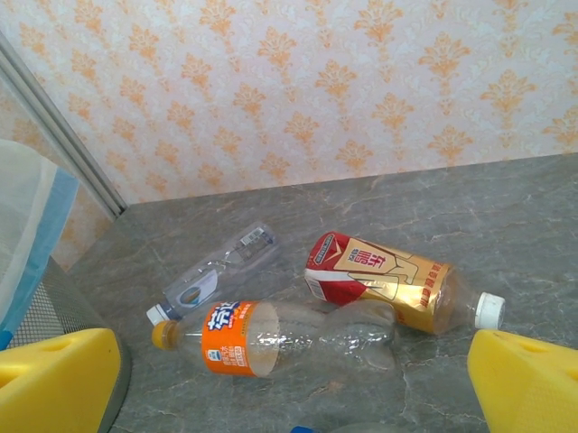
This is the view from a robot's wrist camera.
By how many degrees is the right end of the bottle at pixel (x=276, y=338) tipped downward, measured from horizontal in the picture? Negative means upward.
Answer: 0
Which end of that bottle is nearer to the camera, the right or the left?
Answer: The right end.
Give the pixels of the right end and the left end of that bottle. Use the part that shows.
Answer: (x=396, y=336) and (x=152, y=338)
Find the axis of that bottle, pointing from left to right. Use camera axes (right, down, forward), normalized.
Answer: [0.94, -0.11, -0.31]
